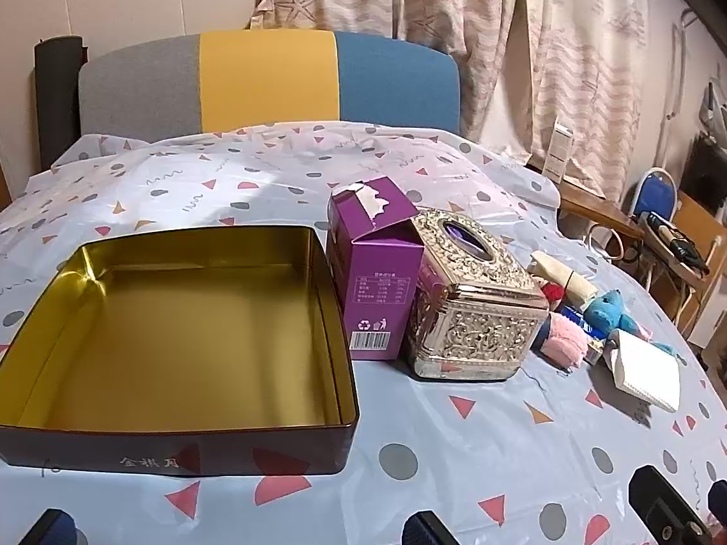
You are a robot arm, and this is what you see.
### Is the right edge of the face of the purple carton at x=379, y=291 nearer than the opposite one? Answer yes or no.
no

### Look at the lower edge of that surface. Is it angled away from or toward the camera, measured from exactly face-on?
away from the camera

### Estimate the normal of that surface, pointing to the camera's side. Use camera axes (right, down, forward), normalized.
x=0.23, y=0.50, z=-0.83

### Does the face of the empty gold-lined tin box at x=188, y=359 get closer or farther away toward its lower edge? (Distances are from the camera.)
closer

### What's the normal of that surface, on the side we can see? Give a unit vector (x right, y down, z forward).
x=0.15, y=-0.85, z=-0.50

